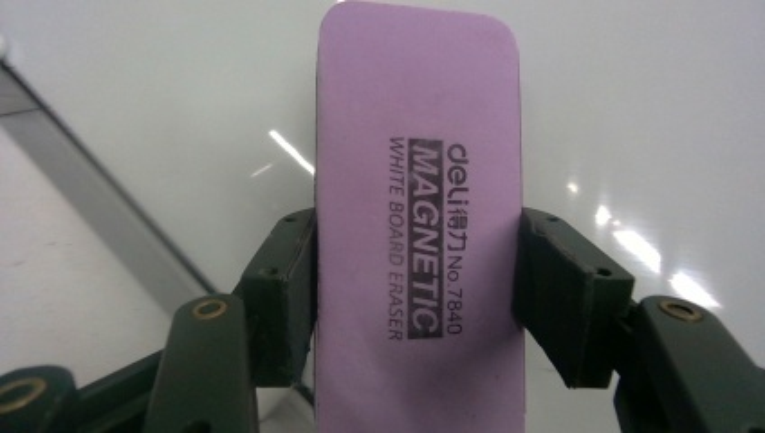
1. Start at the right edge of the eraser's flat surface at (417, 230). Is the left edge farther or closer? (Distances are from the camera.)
Closer.
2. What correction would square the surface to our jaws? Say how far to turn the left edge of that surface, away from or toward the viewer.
Turn it 6° away from the viewer.
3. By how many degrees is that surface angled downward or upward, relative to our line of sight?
0°.
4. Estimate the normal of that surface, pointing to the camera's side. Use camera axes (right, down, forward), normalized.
(0.12, -0.04, -0.99)
